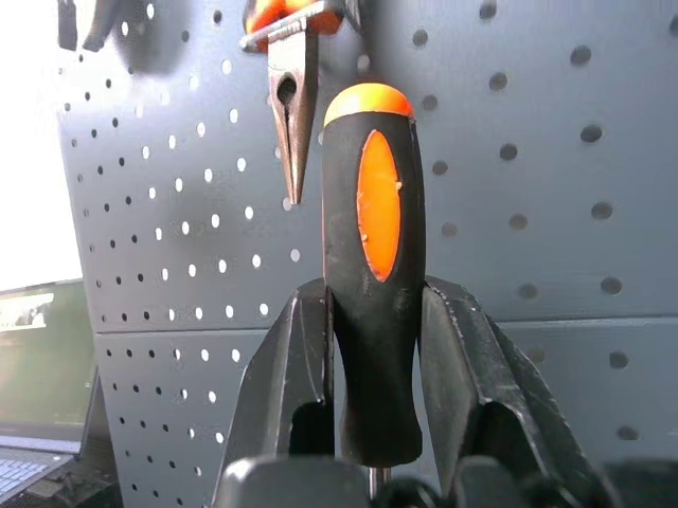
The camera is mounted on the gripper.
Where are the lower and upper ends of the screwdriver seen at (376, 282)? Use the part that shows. (385, 493) and (366, 83)
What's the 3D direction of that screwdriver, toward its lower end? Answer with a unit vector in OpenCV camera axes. x=0.05, y=1.00, z=0.06
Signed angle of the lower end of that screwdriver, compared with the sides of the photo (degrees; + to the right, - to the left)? 3
